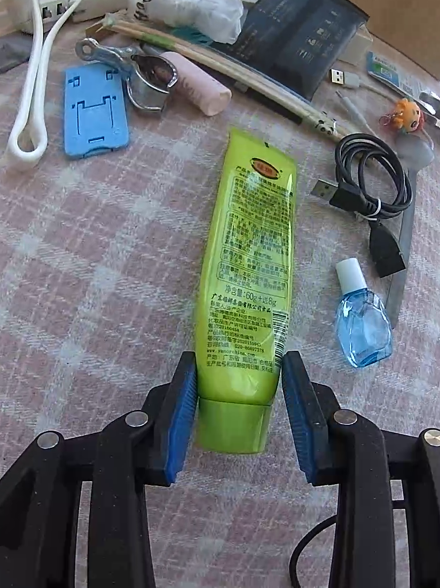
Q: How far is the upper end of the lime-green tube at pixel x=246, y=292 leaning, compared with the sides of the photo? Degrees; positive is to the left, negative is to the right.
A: -6
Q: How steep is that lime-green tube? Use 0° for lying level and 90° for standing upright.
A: 6°.
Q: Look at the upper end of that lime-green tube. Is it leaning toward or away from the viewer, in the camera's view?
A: Away.
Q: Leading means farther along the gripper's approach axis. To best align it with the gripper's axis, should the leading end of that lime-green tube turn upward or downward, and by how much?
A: Turn it down by 54°.
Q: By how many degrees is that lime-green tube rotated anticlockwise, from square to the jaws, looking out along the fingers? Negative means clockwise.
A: -8
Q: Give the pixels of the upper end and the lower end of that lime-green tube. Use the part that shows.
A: x=263, y=131 and x=228, y=453
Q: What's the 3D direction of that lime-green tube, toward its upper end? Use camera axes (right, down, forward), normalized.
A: (0.13, -0.94, 0.31)
